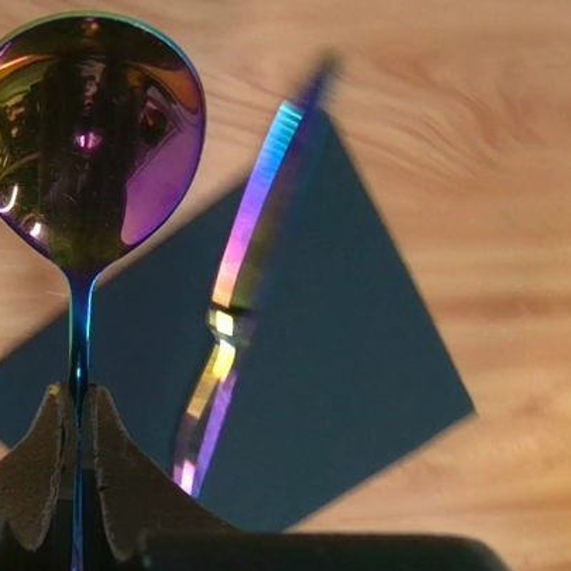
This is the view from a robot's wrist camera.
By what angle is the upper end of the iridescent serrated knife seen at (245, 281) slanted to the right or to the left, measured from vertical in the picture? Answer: Right by 17 deg.
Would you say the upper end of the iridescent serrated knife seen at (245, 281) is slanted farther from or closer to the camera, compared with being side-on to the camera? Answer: Closer.
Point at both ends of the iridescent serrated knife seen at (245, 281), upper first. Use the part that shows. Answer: (314, 52) and (181, 491)
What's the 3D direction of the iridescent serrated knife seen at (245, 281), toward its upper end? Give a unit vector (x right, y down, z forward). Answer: x=0.28, y=-0.91, z=-0.32
